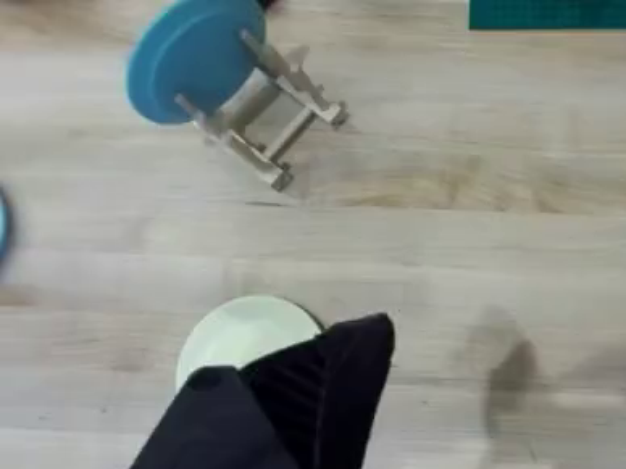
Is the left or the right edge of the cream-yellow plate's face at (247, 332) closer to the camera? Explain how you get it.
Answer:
Normal (right, down, forward): [-0.38, -0.23, -0.90]
Result: the right edge
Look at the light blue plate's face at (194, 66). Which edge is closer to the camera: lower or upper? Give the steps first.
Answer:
Normal (right, down, forward): [0.69, 0.65, -0.31]
Result: the upper edge
